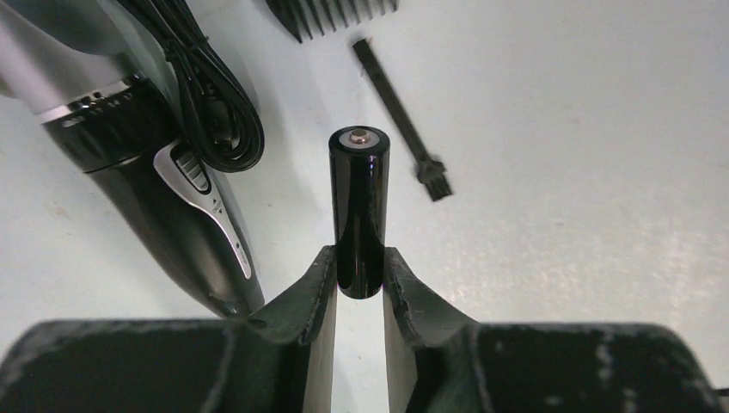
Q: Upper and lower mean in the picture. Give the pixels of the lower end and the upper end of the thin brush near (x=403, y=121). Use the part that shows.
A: (x=444, y=197) and (x=358, y=41)
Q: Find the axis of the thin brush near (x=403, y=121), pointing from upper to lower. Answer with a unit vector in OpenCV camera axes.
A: (0.51, 0.74, 0.43)
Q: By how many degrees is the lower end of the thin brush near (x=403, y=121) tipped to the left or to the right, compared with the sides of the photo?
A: right by 29 degrees
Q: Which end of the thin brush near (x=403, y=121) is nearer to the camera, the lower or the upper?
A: upper
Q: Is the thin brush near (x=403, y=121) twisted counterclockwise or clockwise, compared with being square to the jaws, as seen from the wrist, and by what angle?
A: CCW by 32 degrees
